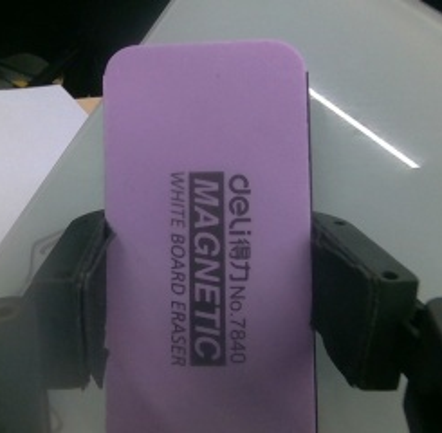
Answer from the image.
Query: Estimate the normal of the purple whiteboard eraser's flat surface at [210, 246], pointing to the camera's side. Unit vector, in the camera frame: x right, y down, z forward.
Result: x=0.02, y=-0.08, z=-1.00
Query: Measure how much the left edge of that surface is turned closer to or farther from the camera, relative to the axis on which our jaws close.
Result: Farther by 6°
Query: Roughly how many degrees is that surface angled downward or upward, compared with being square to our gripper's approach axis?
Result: Up by 22°
